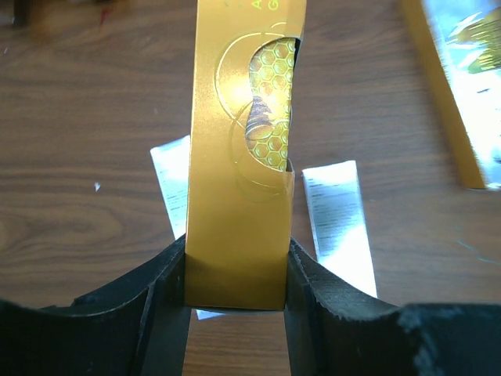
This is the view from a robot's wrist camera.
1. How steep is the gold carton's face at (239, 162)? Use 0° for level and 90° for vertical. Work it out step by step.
Normal (right, down, forward): (0.00, 0.02, -1.00)
Up: (-0.21, 0.02, -0.98)
Result: 12°
